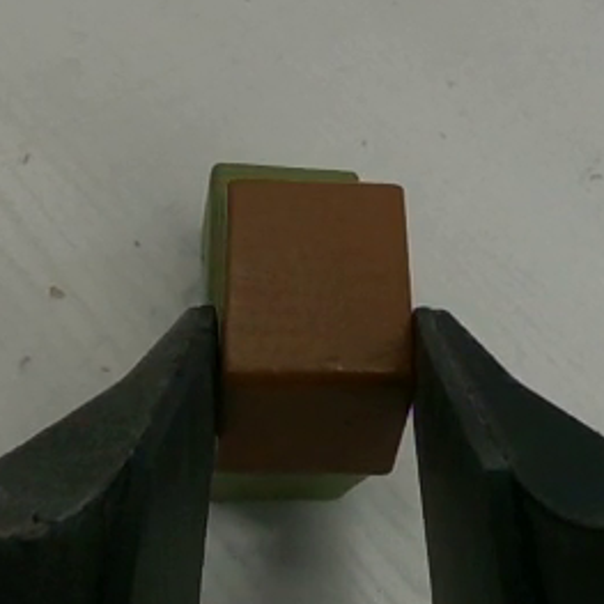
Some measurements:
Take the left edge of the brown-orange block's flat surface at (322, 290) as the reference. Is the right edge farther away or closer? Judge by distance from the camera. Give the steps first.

Normal (right, down, forward): x=0.11, y=-0.42, z=-0.90
Result: farther away

